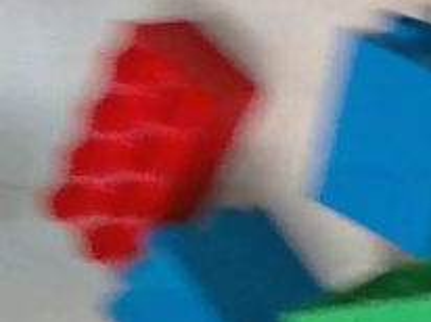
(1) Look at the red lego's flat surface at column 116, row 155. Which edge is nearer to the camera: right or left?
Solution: Right
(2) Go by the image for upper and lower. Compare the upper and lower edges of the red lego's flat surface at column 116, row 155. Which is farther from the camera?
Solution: Lower
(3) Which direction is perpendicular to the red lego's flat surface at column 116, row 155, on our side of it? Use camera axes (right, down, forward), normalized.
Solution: [-0.74, 0.21, -0.64]
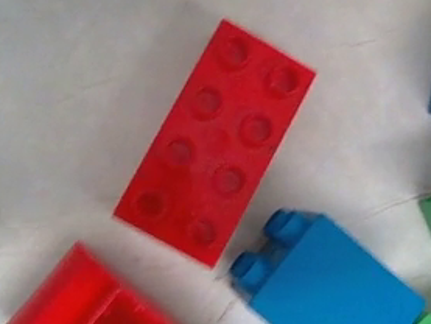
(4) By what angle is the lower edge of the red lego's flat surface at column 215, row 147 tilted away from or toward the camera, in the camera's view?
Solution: 5° toward
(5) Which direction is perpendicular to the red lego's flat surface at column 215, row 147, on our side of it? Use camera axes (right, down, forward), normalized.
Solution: [0.09, -0.06, -0.99]
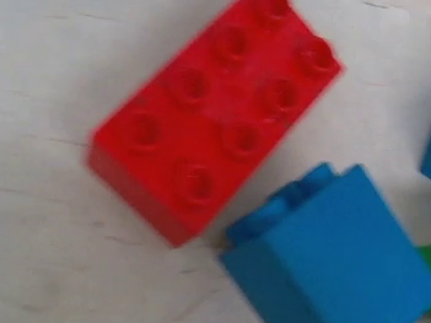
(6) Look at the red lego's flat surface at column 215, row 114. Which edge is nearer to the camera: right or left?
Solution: Left
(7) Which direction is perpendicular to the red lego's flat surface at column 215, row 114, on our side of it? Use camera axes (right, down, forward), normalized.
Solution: [0.32, -0.32, -0.89]
